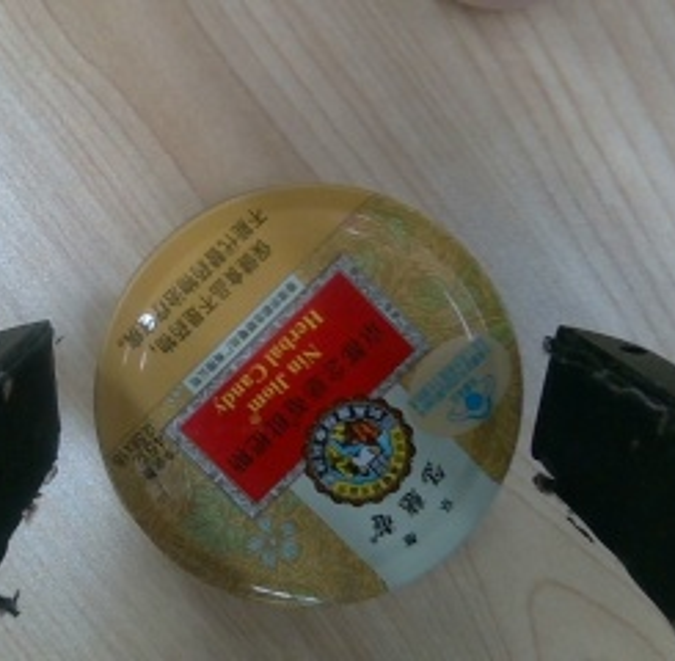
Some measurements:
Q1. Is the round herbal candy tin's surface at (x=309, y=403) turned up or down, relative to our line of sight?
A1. Down.

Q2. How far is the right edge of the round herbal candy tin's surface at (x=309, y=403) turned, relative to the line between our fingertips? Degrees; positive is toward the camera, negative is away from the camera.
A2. -1

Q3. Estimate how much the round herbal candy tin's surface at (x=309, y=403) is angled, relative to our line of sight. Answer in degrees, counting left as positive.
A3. -8

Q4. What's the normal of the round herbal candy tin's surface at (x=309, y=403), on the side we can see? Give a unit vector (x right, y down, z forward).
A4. x=0.19, y=0.08, z=-0.98

